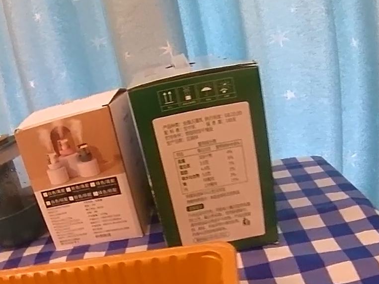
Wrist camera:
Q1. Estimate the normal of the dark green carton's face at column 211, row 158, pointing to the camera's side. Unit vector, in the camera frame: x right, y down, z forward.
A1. (0.08, 0.26, -0.96)

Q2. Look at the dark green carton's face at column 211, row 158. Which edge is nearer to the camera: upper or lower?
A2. The upper edge.

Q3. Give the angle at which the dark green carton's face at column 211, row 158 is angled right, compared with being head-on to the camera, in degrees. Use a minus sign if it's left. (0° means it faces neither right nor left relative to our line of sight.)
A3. 8

